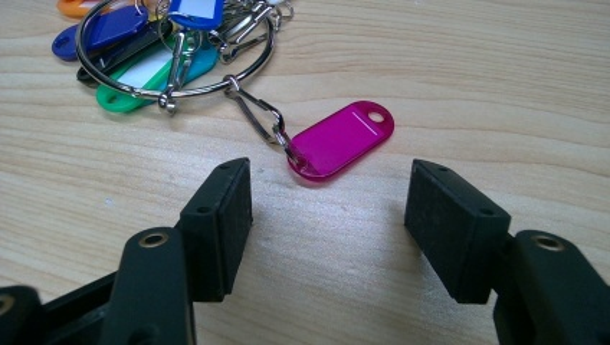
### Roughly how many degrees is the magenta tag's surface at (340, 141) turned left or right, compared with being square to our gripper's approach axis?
Right by 3 deg

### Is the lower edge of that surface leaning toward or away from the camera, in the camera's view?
Toward

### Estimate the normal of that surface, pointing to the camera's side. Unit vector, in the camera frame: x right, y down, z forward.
[0.05, -0.46, -0.89]

